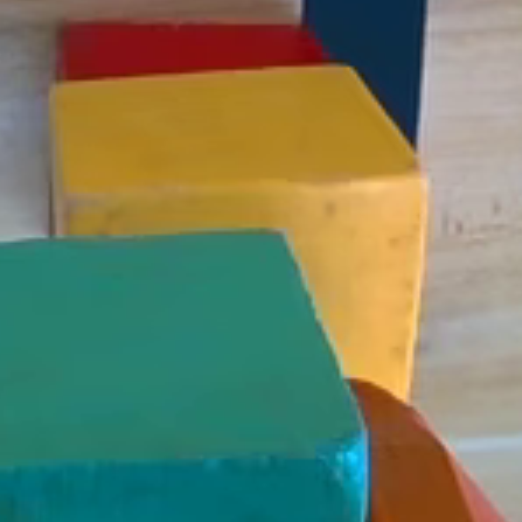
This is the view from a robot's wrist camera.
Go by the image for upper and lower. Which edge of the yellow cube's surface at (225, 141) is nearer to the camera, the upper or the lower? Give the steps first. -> Normal (right, down, forward): (0.02, -0.89, -0.47)
Result: The lower edge
